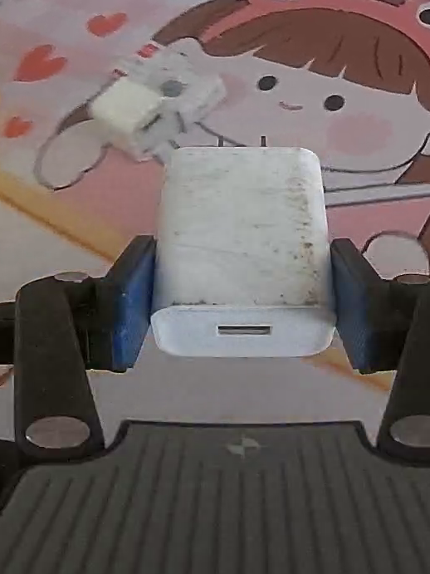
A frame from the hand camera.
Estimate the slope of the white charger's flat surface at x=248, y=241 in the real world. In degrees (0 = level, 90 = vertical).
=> 7°
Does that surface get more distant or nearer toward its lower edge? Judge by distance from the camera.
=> nearer
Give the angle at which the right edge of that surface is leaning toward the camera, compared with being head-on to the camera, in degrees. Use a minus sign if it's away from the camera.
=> 0
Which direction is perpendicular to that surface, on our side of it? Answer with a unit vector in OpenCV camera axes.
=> (-0.05, -0.47, -0.88)
